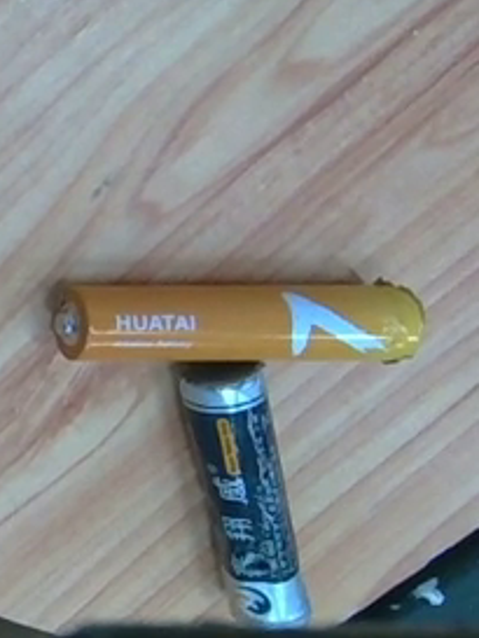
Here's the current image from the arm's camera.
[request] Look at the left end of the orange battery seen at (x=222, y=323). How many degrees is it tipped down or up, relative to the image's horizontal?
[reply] Up by 1°
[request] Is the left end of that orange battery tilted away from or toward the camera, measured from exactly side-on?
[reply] Toward
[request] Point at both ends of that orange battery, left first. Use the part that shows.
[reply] (x=54, y=319) and (x=424, y=328)
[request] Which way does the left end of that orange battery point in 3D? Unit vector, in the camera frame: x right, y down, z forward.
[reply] [-0.86, -0.01, -0.51]
